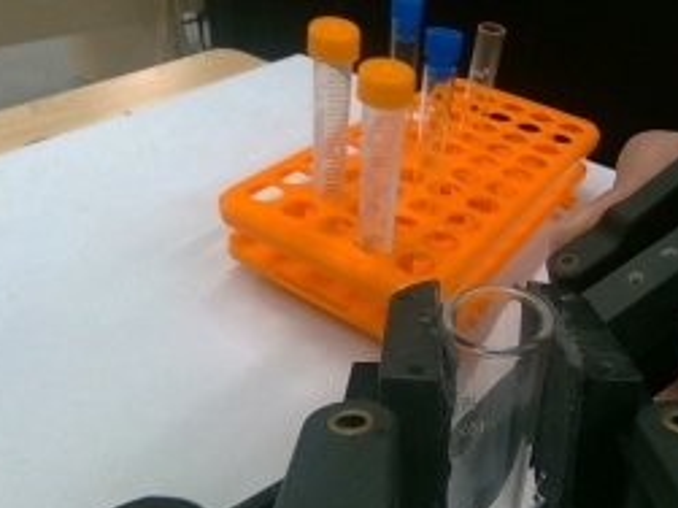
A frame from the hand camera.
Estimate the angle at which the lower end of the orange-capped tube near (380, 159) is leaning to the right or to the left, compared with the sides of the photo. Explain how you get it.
Ends: lower (373, 252); upper (388, 57)
Result: left by 4°
